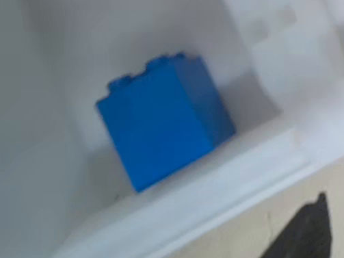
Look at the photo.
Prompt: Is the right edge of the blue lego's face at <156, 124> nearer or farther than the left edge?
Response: nearer

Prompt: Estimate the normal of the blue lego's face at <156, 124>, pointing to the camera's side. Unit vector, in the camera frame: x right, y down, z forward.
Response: x=-0.39, y=0.18, z=-0.90

